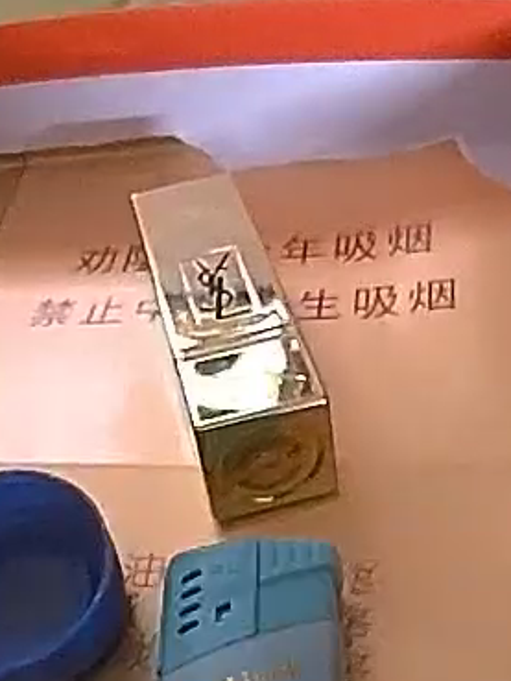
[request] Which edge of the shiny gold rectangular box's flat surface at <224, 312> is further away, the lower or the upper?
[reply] the upper edge
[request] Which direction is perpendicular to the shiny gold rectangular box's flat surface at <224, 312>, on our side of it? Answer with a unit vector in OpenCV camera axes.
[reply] (-0.14, -0.74, -0.66)
